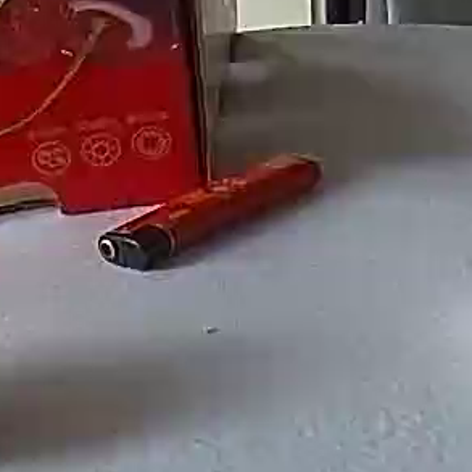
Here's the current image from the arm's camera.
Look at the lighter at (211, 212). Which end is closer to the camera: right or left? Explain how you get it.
Ends: right (321, 169); left (103, 261)
Axis, left to right (right, down, forward): (0.69, -0.33, 0.64)
Result: the left end

